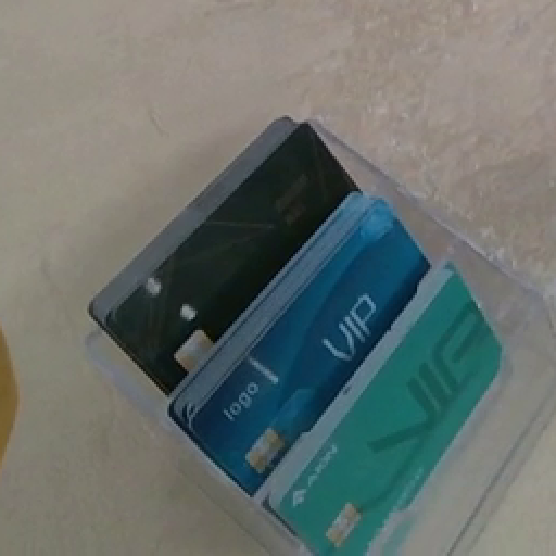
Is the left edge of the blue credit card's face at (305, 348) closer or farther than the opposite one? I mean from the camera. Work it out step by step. Normal (right, down, forward): (0.46, 0.14, -0.88)
Result: Closer.
